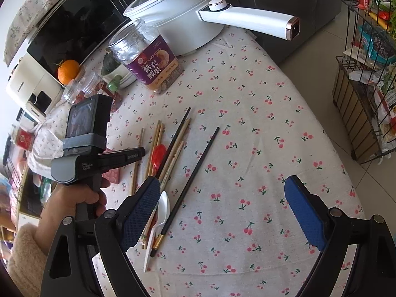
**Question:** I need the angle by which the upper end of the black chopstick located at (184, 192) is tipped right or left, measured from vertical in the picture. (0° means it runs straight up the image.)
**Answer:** right by 28°

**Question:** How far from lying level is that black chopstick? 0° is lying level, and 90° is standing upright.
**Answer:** 1°

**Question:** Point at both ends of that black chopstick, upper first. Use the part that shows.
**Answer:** (218, 127) and (150, 256)

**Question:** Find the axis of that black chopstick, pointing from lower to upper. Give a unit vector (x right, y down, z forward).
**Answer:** (0.48, -0.87, 0.14)

